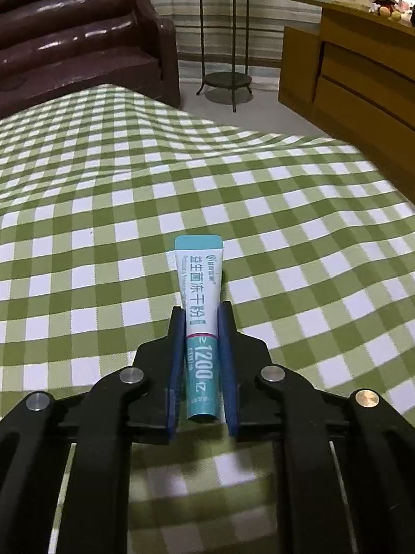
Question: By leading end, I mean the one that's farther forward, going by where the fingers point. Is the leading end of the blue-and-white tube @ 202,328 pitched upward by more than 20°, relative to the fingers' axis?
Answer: yes

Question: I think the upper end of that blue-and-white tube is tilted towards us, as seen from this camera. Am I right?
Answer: no

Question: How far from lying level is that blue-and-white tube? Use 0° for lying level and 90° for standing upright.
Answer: 1°

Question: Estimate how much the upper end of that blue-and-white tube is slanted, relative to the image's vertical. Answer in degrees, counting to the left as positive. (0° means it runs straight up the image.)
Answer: 1

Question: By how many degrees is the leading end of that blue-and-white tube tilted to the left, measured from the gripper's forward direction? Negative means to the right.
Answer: 0

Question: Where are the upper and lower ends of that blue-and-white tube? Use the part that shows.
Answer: 200,235 and 203,420

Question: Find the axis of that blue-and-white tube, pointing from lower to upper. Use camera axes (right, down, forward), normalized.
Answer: (-0.02, -0.82, 0.57)

